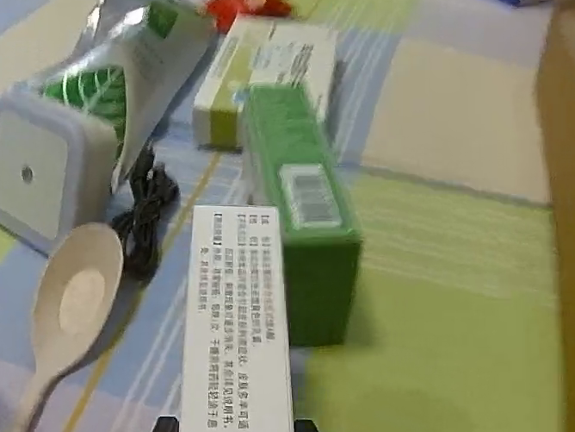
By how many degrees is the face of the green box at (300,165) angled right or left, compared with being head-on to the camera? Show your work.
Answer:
Normal (right, down, forward): x=0.04, y=-0.77, z=-0.64
Result: Right by 5°.
